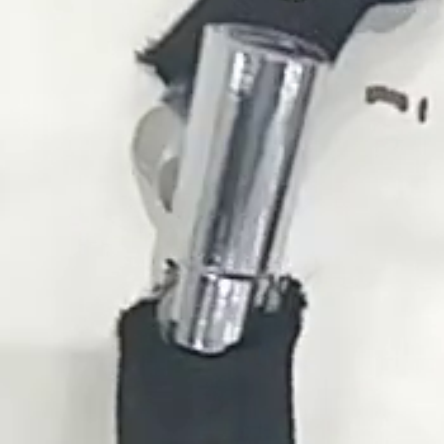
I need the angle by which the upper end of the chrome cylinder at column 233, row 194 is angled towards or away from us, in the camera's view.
Towards by 6 degrees.
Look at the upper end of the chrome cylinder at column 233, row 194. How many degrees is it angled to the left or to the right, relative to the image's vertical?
Right by 11 degrees.
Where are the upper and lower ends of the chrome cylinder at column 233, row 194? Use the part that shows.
column 264, row 29 and column 202, row 352
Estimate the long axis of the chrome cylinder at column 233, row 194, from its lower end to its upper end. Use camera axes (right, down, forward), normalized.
[0.19, -0.97, -0.13]
